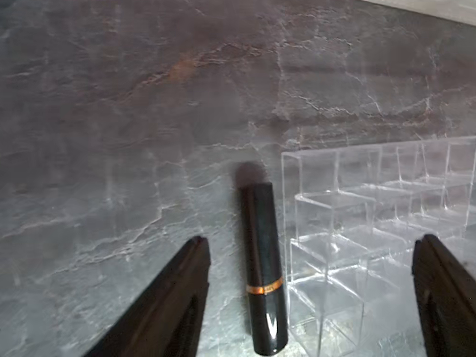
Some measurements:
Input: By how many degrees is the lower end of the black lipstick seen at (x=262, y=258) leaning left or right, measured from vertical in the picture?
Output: Right by 5 degrees
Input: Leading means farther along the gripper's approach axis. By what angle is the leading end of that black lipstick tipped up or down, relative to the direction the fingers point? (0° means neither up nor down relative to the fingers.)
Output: Up by 54 degrees
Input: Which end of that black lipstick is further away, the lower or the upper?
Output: The lower end
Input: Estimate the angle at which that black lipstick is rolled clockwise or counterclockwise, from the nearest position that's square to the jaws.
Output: Counterclockwise by 9 degrees
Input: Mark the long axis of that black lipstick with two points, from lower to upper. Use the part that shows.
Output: (x=271, y=356) and (x=255, y=178)
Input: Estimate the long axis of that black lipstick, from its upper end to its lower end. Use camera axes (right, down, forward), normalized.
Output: x=0.12, y=0.99, z=0.11
